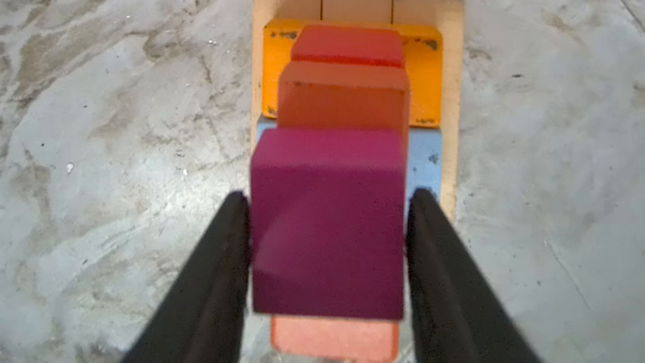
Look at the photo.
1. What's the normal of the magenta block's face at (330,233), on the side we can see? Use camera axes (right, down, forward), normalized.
(-0.09, 0.42, -0.91)
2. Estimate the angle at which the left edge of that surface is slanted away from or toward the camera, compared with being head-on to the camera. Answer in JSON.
{"direction": "away", "degrees": 5}
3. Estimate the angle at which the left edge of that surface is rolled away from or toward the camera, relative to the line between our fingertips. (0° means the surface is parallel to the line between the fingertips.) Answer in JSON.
{"direction": "away", "degrees": 5}
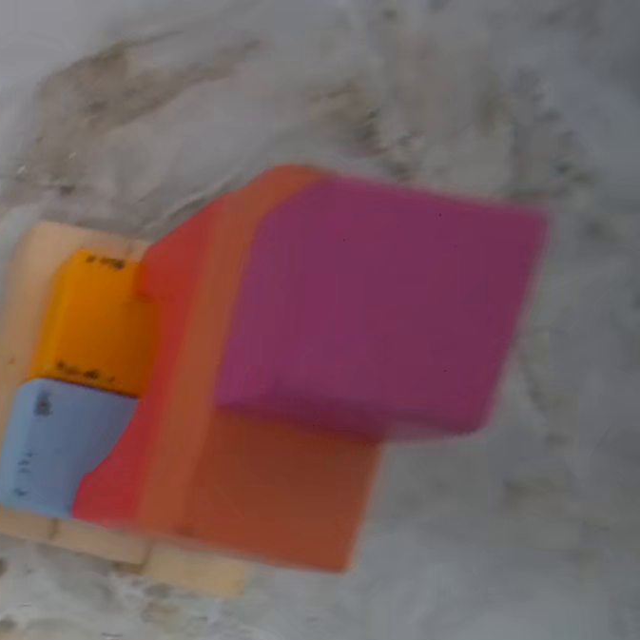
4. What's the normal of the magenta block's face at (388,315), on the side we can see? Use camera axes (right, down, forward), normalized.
(0.53, -0.23, -0.82)
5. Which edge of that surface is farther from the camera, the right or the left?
The right edge
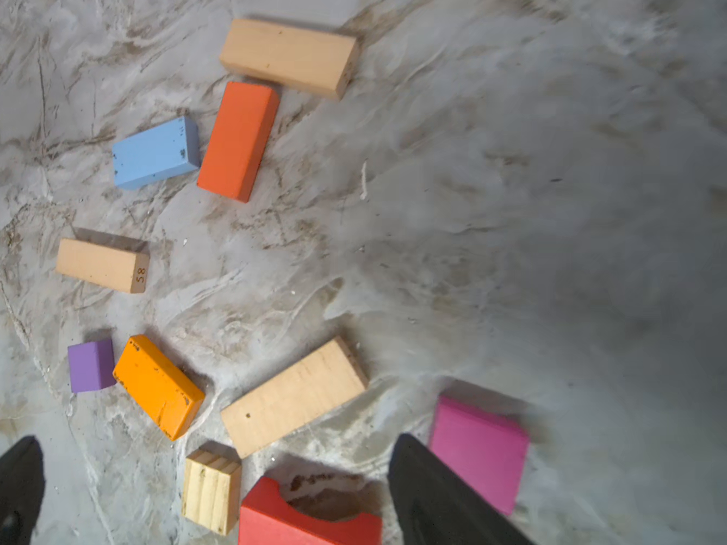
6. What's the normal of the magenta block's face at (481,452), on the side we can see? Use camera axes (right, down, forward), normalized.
(-0.13, -0.03, -0.99)
